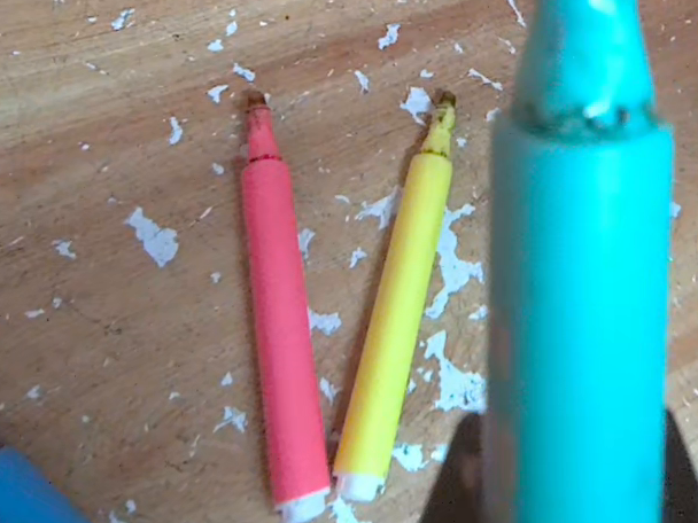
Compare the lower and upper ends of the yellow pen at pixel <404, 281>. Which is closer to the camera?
the lower end

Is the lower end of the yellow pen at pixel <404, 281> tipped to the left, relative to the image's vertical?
yes

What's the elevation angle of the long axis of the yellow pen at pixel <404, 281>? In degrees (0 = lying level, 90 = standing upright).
1 degree

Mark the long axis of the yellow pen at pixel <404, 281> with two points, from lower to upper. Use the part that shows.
<352, 502> and <449, 93>

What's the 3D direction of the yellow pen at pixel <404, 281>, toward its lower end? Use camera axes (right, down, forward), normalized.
x=-0.25, y=0.95, z=-0.20

